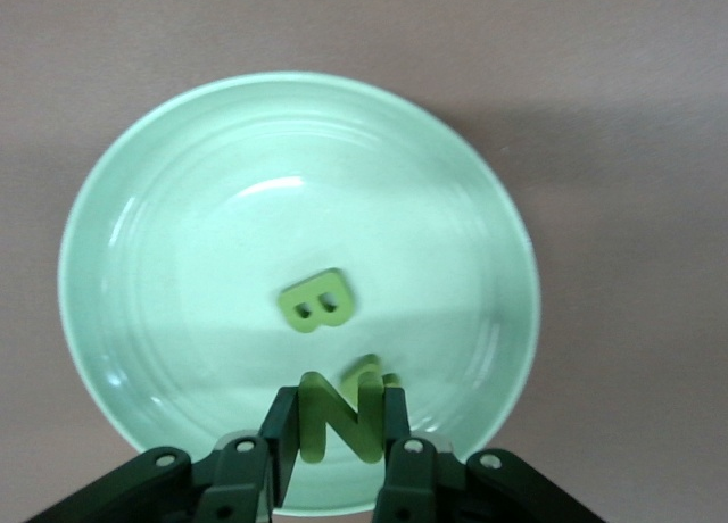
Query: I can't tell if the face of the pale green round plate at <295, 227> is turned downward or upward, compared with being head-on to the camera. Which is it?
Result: Down
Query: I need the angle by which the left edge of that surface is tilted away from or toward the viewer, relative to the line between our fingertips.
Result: 2 degrees away
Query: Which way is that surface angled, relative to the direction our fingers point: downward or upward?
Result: Down
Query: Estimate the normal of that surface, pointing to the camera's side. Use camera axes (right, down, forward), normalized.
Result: (-0.03, 0.29, -0.95)
